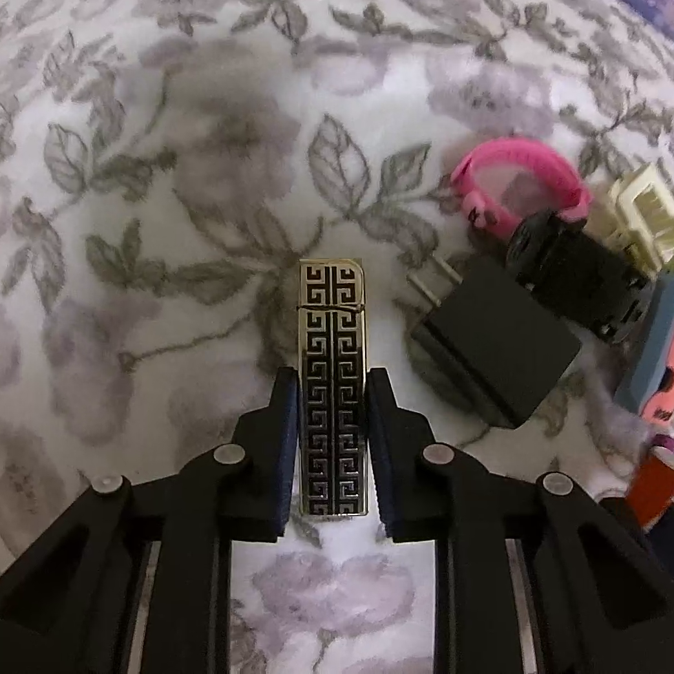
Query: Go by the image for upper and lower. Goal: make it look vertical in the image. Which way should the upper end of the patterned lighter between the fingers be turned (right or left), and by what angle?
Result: turn it right by 2°
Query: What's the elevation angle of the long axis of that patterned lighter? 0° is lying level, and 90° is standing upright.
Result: 2°
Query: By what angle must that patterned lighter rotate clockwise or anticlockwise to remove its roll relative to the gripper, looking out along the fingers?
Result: turn it clockwise by 2°
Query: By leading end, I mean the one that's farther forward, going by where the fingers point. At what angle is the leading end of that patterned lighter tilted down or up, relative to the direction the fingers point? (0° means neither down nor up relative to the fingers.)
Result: up by 58°
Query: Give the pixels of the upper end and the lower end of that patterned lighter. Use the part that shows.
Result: 329,259 and 336,516
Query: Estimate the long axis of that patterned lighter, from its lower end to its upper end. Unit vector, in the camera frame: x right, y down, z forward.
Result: (-0.03, -0.99, 0.14)
